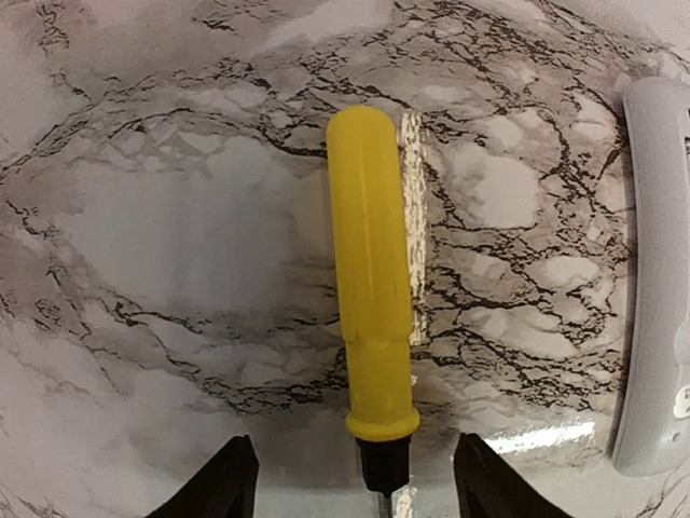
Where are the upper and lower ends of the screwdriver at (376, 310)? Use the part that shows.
(360, 106) and (386, 516)
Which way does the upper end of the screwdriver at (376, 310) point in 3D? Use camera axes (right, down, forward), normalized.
[-0.07, -1.00, -0.02]
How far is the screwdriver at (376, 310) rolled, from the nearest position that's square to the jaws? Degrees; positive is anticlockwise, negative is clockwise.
3
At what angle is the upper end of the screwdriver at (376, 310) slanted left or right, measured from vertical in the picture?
4° left
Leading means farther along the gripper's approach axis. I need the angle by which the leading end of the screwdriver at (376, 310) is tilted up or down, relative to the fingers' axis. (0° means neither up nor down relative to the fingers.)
69° up
